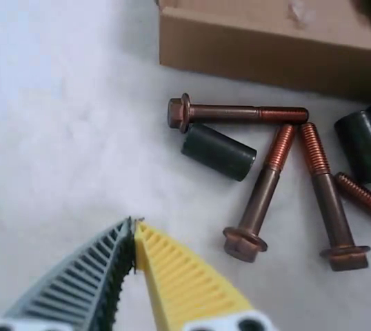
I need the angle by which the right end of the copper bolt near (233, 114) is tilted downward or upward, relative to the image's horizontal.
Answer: 2 degrees downward
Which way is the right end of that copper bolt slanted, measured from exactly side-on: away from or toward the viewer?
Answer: away from the viewer
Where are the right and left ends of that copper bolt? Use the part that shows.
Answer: (308, 116) and (167, 112)
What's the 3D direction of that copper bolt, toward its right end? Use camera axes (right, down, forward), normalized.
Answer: [0.97, 0.01, 0.23]
